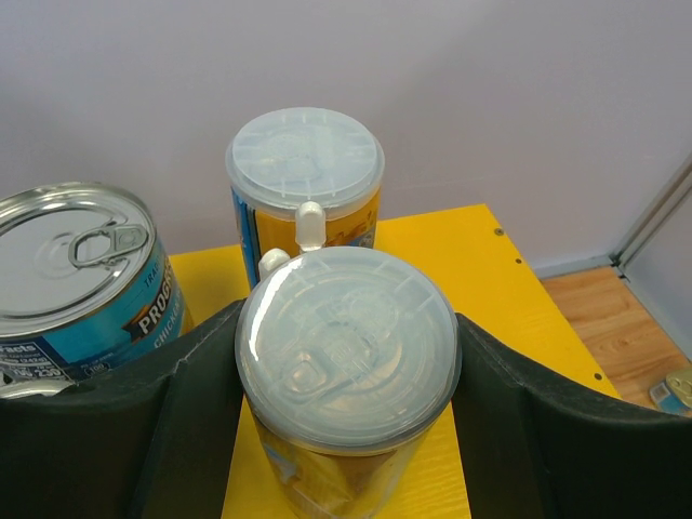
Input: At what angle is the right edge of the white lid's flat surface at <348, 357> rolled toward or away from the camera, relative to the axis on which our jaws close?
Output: away from the camera by 2°
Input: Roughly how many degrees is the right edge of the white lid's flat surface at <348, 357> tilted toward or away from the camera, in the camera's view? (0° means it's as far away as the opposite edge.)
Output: away from the camera by 2°
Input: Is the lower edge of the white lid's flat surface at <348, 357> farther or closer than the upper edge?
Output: closer
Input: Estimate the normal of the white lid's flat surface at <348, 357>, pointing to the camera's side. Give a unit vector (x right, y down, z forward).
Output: x=0.03, y=-0.57, z=-0.82
